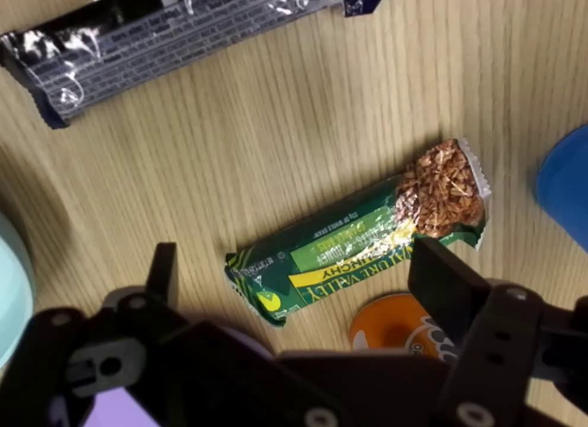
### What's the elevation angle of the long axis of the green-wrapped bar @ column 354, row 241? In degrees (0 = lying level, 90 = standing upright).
3 deg

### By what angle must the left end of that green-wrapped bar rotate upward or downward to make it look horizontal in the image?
Turn it upward by 28 deg

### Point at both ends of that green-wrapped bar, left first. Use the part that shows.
column 240, row 300 and column 486, row 171

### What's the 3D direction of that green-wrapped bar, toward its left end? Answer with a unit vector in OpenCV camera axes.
[-0.87, 0.49, 0.05]

